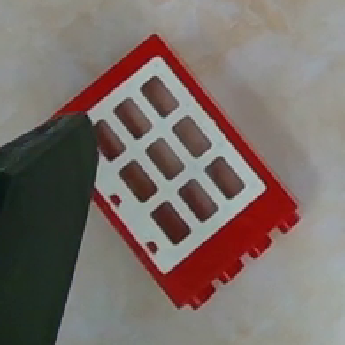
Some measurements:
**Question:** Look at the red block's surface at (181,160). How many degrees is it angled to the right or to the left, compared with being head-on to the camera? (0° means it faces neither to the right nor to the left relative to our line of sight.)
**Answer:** Left by 10°

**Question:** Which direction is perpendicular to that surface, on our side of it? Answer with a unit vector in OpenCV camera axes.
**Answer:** (-0.18, 0.00, -0.98)

